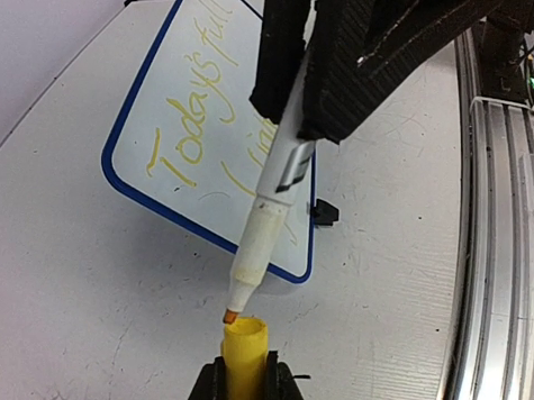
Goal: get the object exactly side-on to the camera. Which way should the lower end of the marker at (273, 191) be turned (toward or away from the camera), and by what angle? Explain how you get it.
Ends: lower (233, 325); upper (310, 57)
Axis, upper to lower (right, down, forward): (-0.27, 0.96, 0.11)
Result: Turn it toward the camera by 5°
